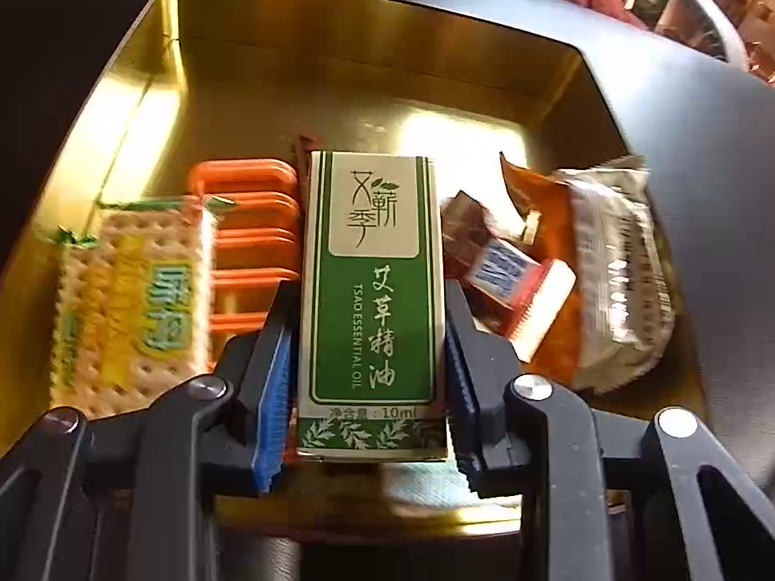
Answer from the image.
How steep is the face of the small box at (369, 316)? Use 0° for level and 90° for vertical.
16°
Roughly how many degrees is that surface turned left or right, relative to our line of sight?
2° right
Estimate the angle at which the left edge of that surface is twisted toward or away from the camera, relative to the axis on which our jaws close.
1° toward
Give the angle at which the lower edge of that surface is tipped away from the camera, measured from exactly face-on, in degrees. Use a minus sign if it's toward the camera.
-10
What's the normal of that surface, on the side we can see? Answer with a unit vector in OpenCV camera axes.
x=0.07, y=-0.22, z=-0.97
